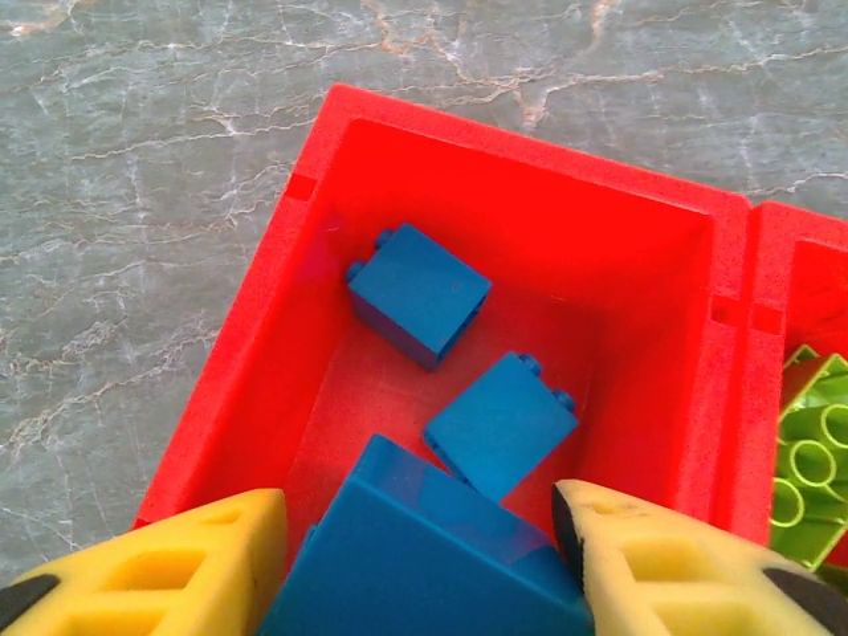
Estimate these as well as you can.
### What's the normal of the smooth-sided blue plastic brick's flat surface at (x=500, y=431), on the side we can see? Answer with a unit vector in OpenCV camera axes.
x=0.04, y=-0.32, z=-0.95

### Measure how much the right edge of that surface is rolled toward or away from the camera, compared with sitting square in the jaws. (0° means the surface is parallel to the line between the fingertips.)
3 deg away

